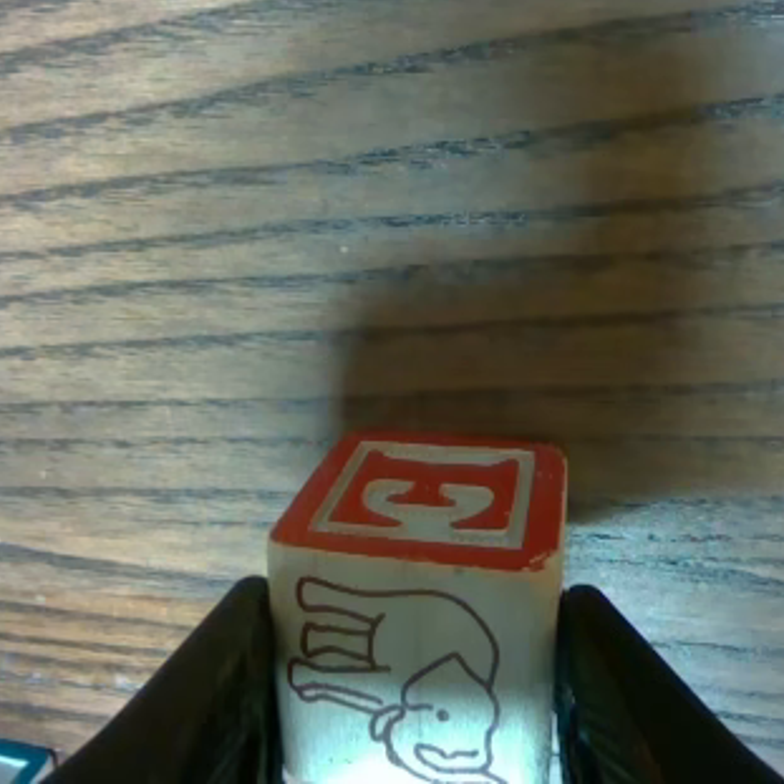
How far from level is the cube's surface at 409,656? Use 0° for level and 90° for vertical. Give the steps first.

Normal (right, down, forward): [-0.19, 0.26, -0.95]
Up: [-0.23, 0.37, -0.90]
Result: 8°

